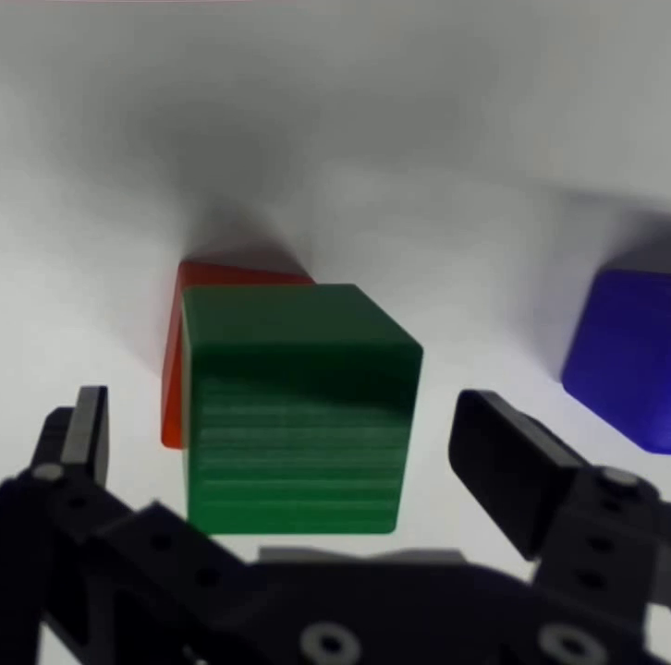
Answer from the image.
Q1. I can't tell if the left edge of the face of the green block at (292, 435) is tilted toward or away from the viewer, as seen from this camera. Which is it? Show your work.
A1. Normal (right, down, forward): [0.25, 0.36, -0.90]
Result: Toward the viewer

